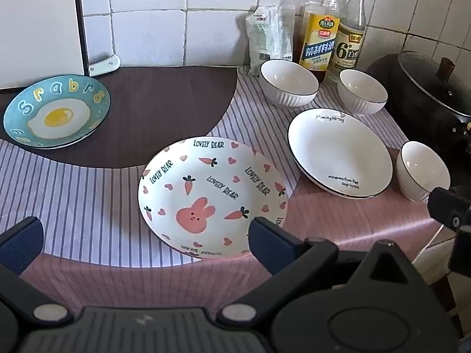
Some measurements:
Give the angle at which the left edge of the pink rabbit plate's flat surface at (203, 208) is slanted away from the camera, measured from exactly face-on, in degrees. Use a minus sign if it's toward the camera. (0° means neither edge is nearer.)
-10
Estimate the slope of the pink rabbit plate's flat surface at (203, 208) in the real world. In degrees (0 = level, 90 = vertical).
1°
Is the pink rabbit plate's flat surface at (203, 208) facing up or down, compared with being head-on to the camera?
up
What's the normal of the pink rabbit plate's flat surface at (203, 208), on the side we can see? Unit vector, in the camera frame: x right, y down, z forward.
[0.20, -0.64, -0.74]
